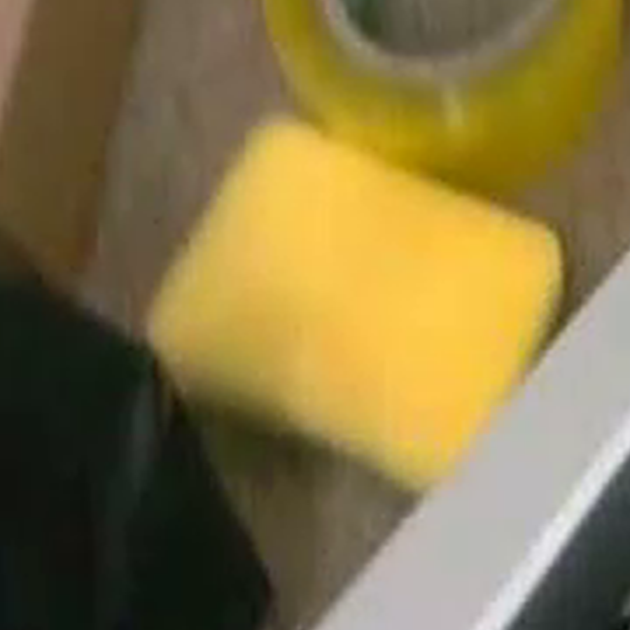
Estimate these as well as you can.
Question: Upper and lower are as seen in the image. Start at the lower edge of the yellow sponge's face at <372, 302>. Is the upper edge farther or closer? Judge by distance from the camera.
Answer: Farther.

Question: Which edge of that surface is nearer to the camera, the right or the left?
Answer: The right edge.

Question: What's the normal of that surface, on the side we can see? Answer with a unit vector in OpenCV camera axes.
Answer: (-0.28, -0.29, -0.92)

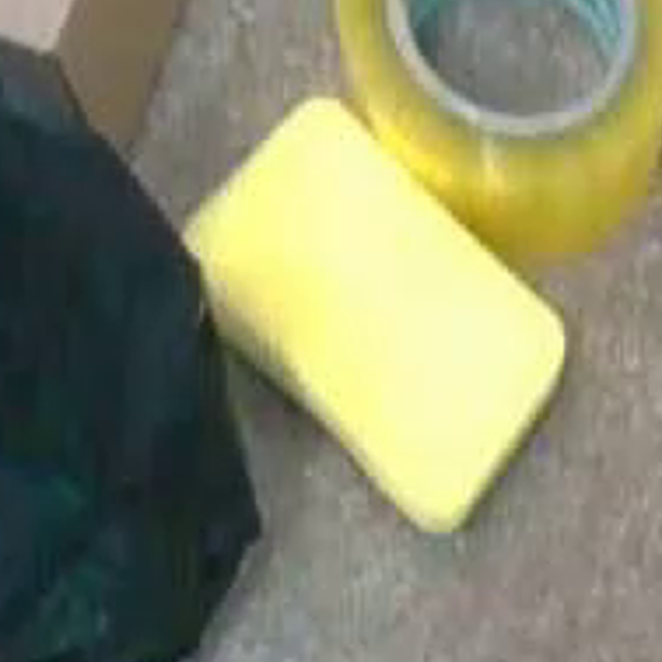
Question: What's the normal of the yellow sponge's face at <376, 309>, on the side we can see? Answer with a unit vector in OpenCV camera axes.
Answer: (-0.15, -0.34, -0.93)

